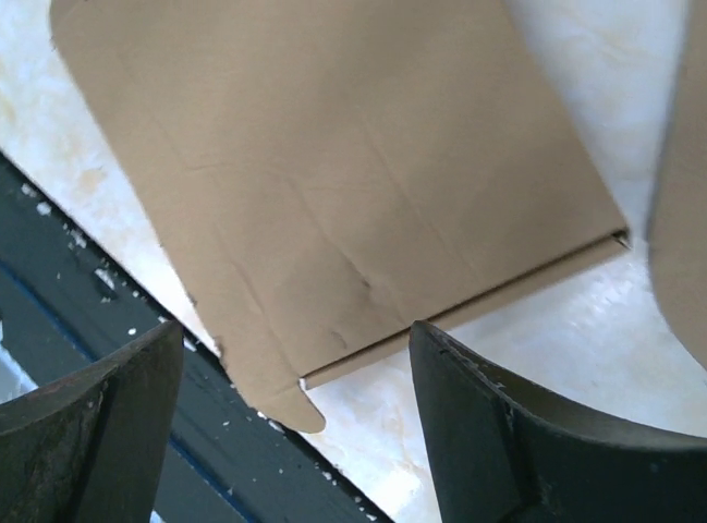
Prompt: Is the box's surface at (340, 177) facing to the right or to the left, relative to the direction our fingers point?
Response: Left

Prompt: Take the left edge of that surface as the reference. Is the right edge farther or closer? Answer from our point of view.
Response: Closer

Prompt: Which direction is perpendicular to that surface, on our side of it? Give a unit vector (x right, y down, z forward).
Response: x=-0.31, y=0.18, z=-0.94

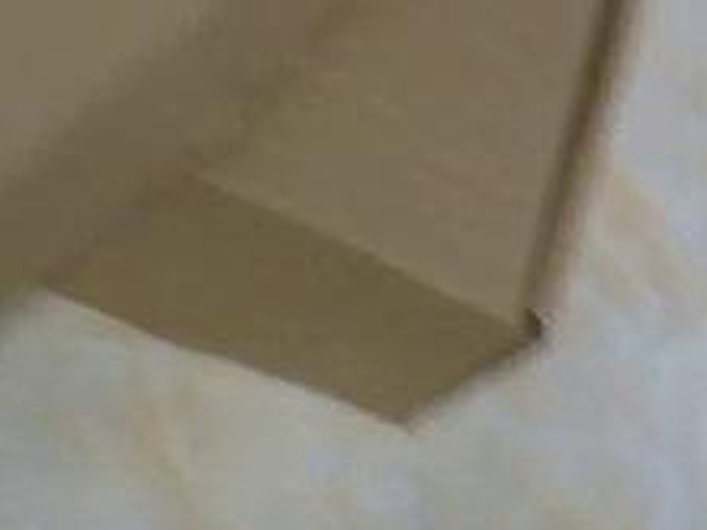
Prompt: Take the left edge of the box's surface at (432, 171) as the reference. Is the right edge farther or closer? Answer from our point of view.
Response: Farther

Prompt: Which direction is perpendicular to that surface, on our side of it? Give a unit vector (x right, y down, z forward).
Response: x=0.42, y=-0.36, z=-0.84

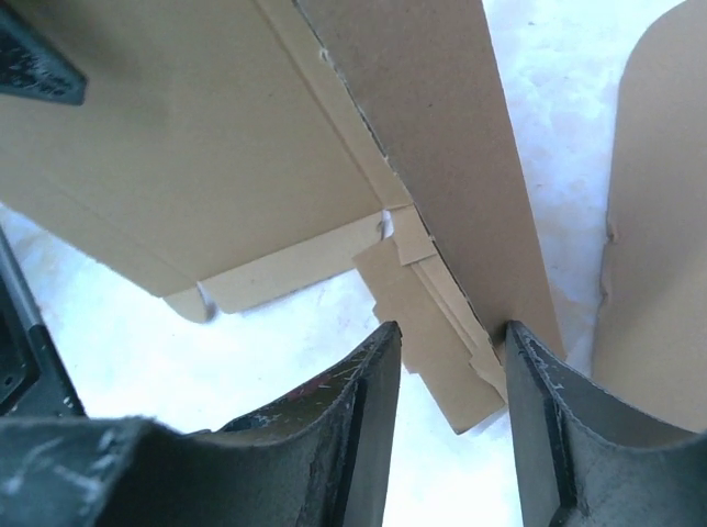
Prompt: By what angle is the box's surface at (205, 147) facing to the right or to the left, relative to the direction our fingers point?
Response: Right by 15 deg

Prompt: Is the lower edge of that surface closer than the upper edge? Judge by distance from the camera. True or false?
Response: False

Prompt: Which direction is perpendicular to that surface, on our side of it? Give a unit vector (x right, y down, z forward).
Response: x=0.13, y=0.82, z=-0.56

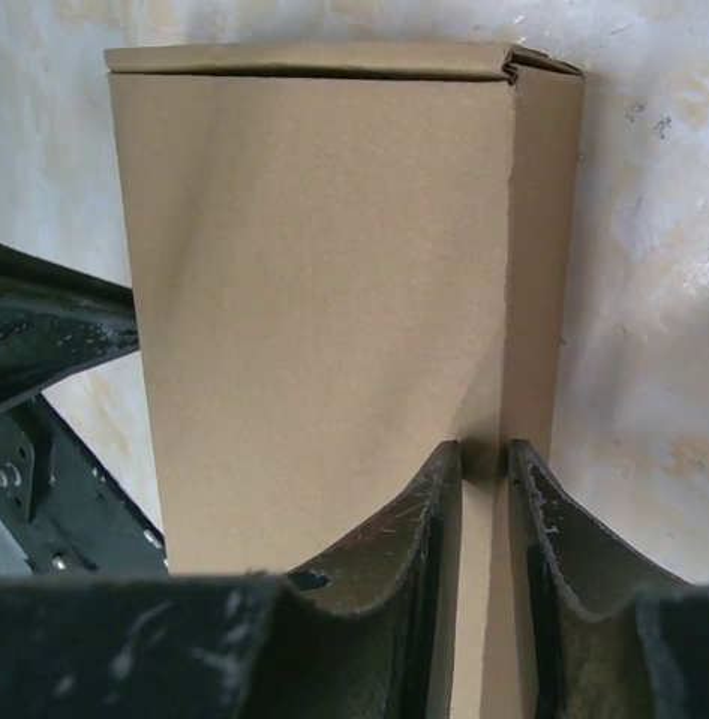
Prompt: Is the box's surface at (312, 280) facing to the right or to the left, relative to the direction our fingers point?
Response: Left

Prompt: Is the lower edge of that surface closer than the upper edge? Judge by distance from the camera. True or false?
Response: False

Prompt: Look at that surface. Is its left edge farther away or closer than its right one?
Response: Farther away

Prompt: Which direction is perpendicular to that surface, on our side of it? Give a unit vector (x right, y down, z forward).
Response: x=-0.67, y=0.26, z=-0.70

